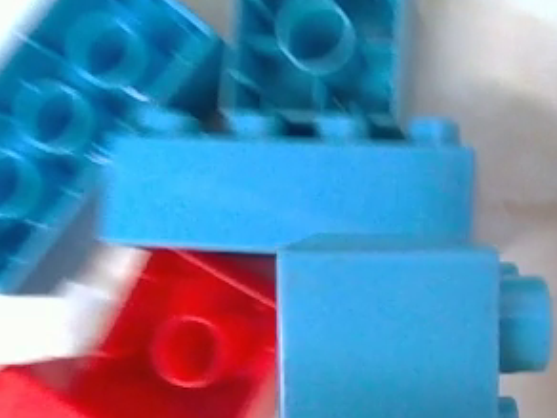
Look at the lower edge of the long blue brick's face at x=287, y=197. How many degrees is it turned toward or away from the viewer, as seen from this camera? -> toward the viewer by 7 degrees
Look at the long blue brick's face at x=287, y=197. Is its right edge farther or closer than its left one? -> closer
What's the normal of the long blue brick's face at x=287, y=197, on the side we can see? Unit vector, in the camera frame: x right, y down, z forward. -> x=-0.27, y=-0.11, z=-0.96
